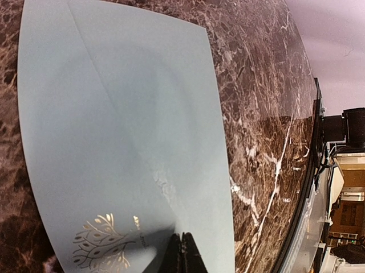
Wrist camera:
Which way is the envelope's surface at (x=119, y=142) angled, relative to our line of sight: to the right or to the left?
to the right
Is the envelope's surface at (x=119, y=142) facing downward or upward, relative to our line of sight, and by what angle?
2 degrees upward
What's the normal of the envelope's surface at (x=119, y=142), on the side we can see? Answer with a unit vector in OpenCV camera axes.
x=0.67, y=-0.06, z=-0.74
